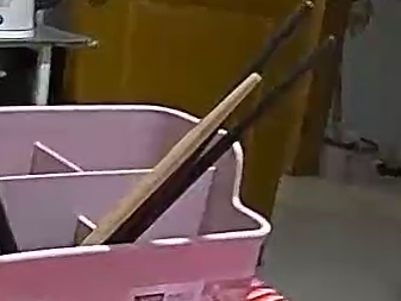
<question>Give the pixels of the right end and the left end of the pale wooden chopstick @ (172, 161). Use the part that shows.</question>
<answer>(260, 75) and (85, 247)</answer>
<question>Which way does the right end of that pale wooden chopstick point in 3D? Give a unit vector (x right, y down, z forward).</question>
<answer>x=0.70, y=-0.69, z=-0.17</answer>
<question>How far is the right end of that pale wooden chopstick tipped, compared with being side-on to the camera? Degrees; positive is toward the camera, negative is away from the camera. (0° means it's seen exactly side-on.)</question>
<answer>12</answer>
